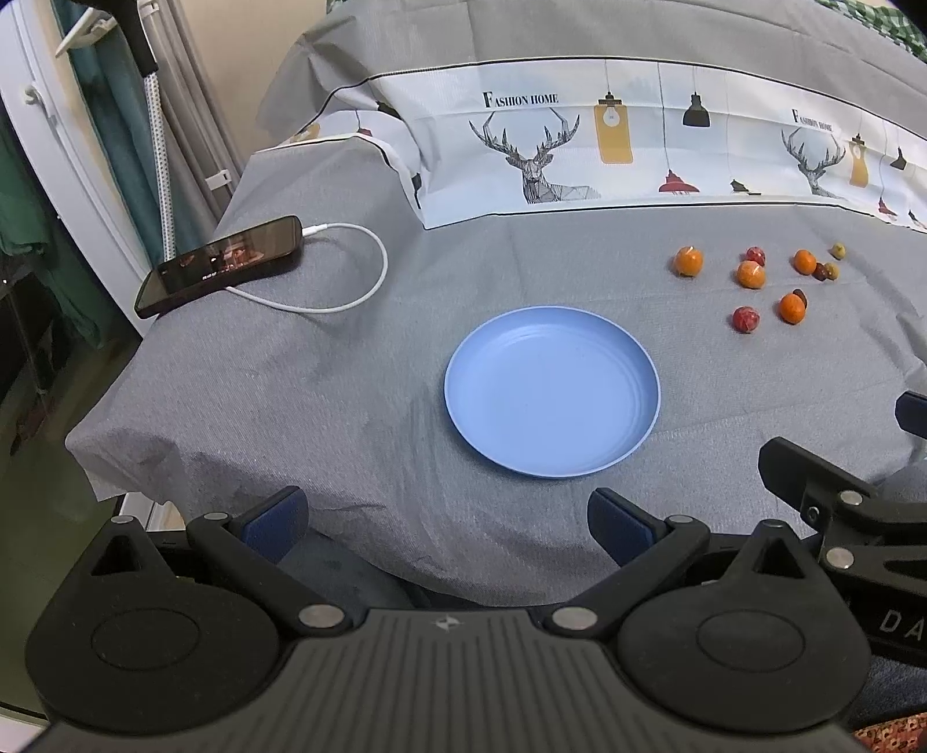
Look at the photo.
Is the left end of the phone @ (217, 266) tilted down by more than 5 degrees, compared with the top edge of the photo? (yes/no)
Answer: yes
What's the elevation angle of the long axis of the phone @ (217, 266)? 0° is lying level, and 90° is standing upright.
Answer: 5 degrees
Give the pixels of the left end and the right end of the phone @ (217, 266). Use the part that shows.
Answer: (133, 305) and (304, 234)
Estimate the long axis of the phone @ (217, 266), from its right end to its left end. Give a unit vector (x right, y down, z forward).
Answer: x=-0.92, y=0.32, z=-0.21
